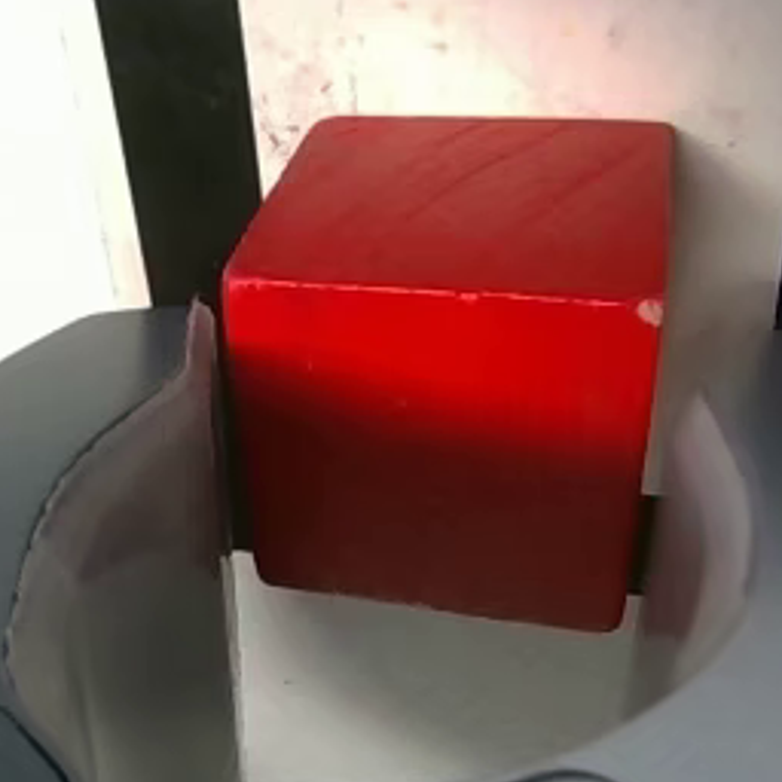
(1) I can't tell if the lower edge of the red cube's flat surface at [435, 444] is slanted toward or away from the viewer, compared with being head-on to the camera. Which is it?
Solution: Away from the viewer.
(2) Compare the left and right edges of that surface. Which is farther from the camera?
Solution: The left edge.
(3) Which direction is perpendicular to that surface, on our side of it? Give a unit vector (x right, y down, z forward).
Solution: x=-0.21, y=0.47, z=-0.86
